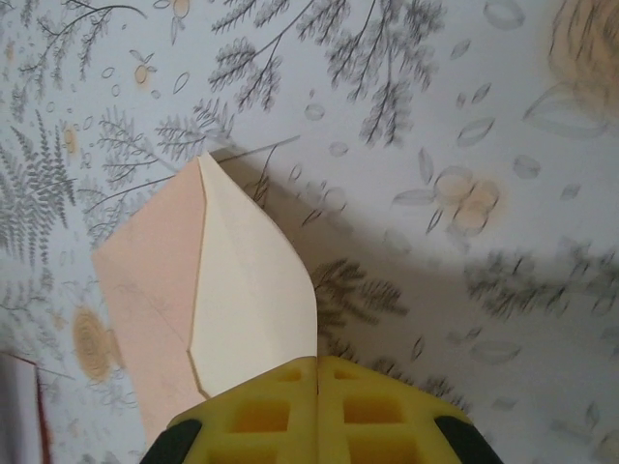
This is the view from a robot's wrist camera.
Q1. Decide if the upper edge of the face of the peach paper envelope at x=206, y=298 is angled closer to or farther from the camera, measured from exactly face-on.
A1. Closer.

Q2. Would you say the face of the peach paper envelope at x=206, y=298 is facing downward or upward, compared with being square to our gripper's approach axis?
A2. Up.

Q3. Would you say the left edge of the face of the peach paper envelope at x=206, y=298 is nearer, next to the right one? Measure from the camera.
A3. No.

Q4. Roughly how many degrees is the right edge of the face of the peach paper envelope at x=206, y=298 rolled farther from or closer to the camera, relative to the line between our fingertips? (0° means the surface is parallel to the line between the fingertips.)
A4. 34° closer.

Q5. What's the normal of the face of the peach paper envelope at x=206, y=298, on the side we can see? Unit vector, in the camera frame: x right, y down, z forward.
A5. (-0.57, 0.09, -0.82)

